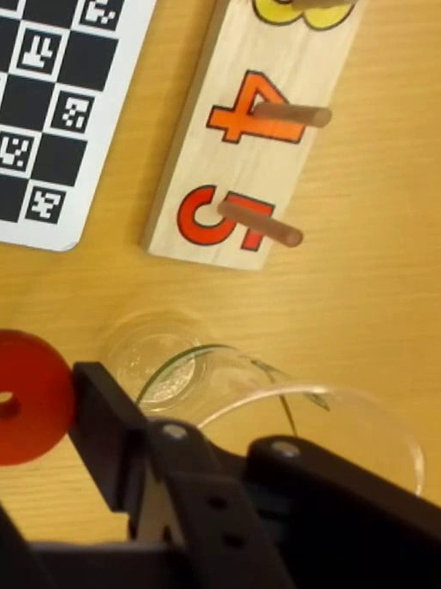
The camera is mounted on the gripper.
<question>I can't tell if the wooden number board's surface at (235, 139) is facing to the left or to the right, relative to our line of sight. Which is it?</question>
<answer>to the right</answer>
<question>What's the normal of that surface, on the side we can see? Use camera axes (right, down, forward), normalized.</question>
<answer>(0.42, 0.34, -0.84)</answer>
